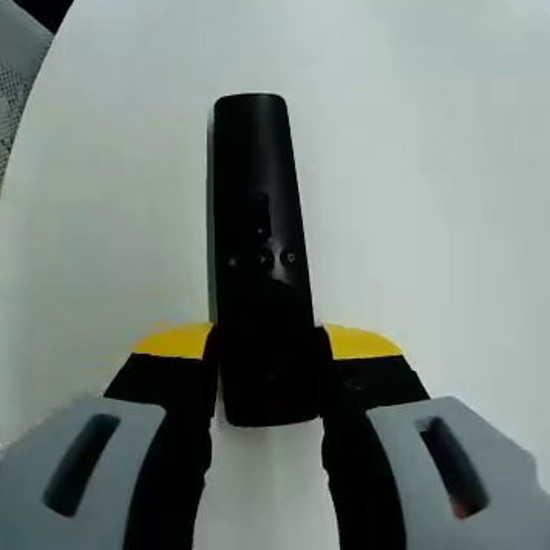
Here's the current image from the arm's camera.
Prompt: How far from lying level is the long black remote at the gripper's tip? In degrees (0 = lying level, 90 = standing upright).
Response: 2 deg

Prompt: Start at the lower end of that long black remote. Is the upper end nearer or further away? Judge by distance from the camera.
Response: further away

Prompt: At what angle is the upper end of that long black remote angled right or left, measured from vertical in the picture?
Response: left by 4 deg

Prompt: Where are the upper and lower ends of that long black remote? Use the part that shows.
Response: <247, 95> and <272, 425>

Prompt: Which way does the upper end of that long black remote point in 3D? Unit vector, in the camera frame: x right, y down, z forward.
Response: [-0.09, -0.98, 0.20]

